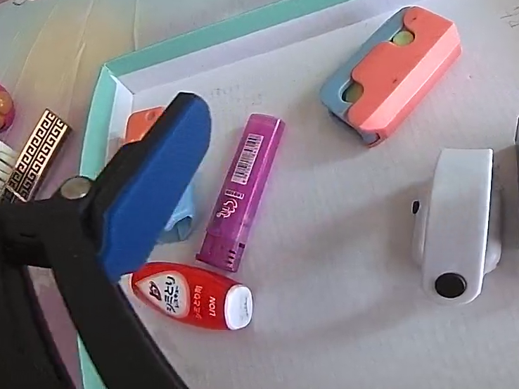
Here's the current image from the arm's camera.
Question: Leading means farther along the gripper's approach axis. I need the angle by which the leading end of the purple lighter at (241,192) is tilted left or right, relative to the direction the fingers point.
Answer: 13 degrees right

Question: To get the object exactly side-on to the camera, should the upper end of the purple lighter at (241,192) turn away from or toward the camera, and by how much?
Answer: turn it 12 degrees toward the camera

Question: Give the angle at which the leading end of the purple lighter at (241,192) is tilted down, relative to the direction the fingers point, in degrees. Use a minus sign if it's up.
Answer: -29

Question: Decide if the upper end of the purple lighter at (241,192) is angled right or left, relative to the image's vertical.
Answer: right

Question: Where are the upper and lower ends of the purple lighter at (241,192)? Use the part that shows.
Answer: (270,114) and (214,268)

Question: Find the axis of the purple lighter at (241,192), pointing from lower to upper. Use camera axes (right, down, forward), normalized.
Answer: x=0.33, y=-0.92, z=0.21

